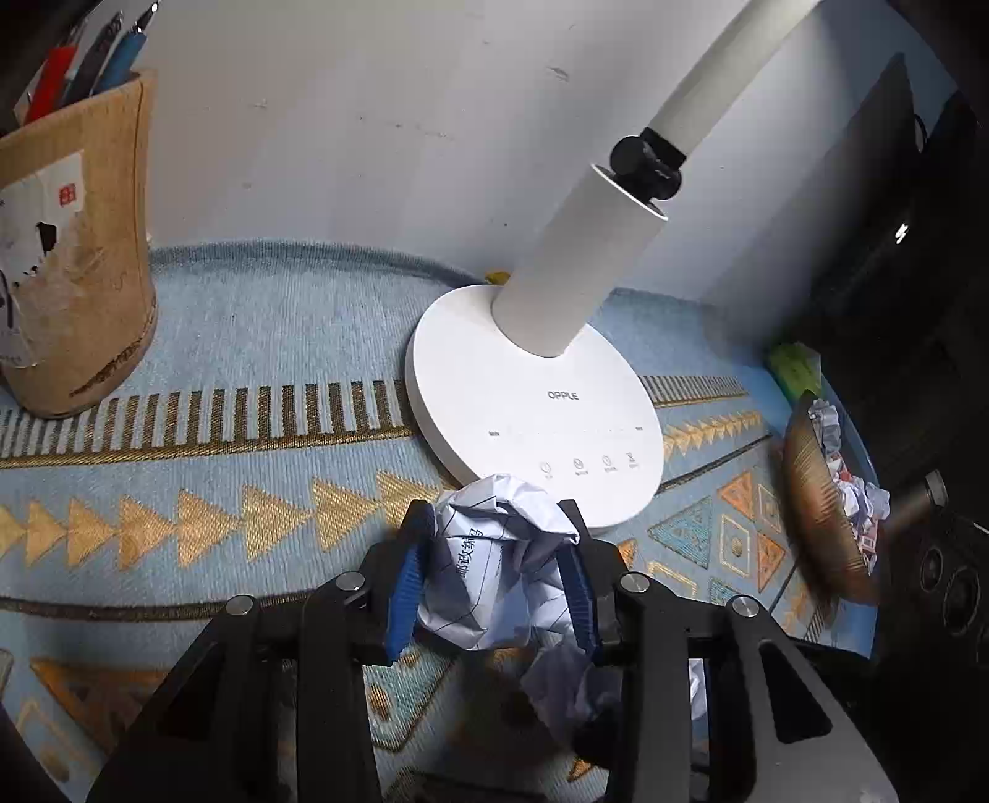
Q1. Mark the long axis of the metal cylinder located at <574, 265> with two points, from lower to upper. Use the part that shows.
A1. <516, 344> and <633, 189>

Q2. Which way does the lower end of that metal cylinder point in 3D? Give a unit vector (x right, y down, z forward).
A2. x=-0.45, y=0.56, z=0.69

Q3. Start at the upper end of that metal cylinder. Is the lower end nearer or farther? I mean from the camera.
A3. farther

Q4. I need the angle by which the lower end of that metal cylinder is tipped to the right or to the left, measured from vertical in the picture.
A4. left by 37 degrees

